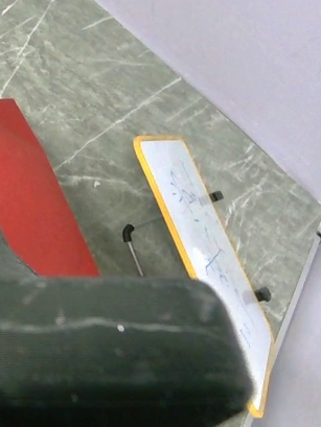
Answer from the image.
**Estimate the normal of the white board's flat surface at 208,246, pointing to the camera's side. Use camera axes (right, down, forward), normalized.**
(0.89, -0.33, -0.30)

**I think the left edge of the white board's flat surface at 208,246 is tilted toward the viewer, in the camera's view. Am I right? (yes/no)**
yes

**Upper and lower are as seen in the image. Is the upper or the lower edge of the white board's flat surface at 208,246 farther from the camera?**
upper

